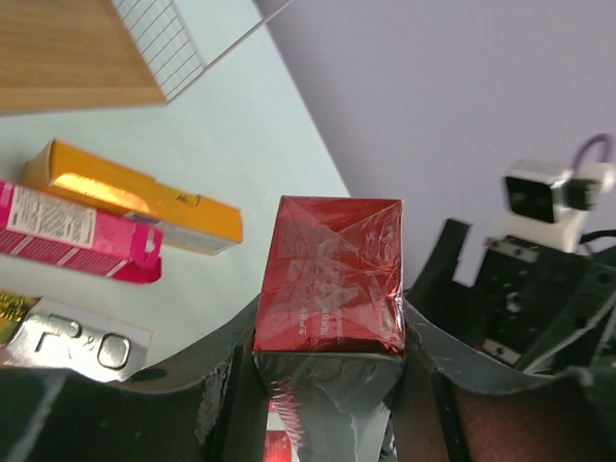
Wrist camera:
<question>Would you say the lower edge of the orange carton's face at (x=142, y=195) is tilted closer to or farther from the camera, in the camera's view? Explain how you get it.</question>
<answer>Normal (right, down, forward): [0.78, -0.31, -0.54]
Result: Closer.</answer>
